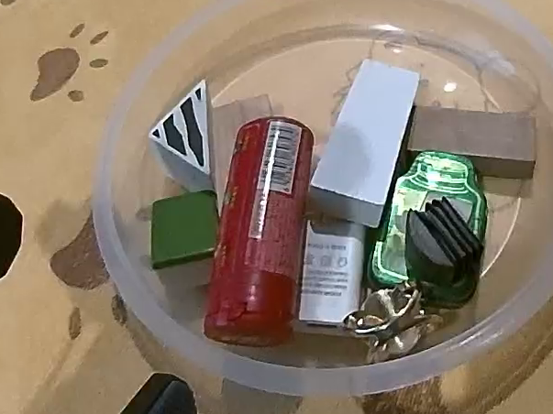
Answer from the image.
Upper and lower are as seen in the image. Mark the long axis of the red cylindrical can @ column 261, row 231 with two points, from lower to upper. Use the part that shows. column 248, row 347 and column 278, row 116
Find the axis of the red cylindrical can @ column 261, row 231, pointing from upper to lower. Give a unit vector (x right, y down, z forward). x=-0.11, y=0.88, z=-0.45
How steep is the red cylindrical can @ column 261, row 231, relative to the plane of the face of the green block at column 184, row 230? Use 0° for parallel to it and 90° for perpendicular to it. 20°
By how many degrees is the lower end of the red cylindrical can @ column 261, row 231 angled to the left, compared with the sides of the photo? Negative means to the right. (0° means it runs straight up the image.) 7
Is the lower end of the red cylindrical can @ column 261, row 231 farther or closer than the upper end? closer
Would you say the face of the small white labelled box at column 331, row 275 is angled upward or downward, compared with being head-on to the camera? upward
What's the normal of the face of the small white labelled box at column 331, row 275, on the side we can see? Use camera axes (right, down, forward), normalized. x=-0.15, y=-0.46, z=-0.88
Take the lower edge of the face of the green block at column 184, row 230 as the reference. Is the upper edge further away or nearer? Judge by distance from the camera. further away
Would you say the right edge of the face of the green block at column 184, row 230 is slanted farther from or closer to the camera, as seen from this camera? closer to the camera
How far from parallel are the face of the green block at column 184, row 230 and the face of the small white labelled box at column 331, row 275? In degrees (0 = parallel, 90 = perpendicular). 20°
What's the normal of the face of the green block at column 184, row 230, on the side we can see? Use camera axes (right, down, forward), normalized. x=-0.11, y=-0.74, z=-0.67
